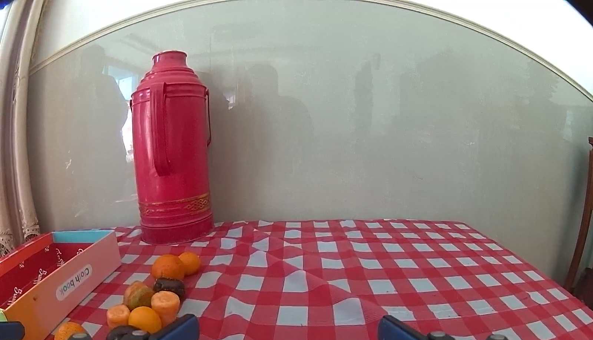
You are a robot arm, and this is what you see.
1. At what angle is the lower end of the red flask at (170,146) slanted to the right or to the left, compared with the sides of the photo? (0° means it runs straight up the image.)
3° to the right.
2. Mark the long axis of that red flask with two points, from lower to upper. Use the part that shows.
(180,242) and (170,50)
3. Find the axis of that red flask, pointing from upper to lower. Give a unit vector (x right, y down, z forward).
[-0.02, 0.99, 0.14]
